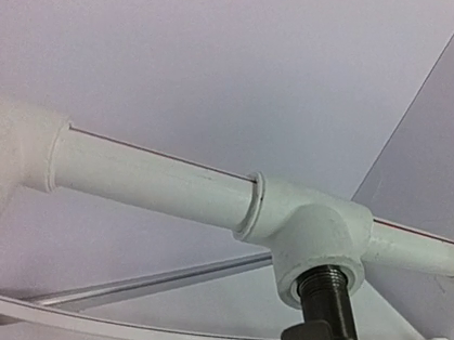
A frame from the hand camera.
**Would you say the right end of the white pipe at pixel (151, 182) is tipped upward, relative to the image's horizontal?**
no

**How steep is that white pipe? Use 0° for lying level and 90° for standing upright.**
0°

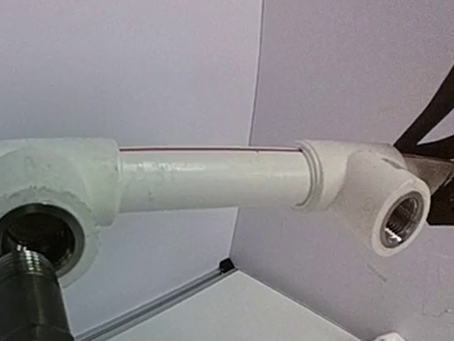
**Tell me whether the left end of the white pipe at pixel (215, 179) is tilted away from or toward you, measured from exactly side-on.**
toward

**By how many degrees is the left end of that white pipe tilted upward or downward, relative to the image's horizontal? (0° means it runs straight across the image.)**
1° down

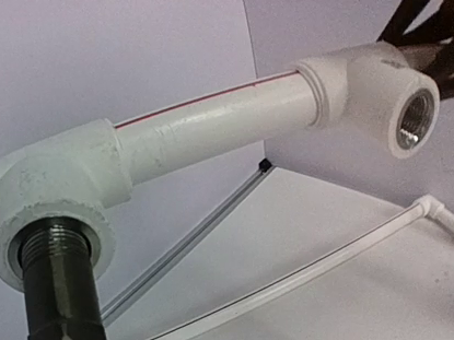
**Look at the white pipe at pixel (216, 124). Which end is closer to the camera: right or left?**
left

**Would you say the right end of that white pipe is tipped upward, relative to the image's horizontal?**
yes

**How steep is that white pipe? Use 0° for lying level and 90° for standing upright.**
2°

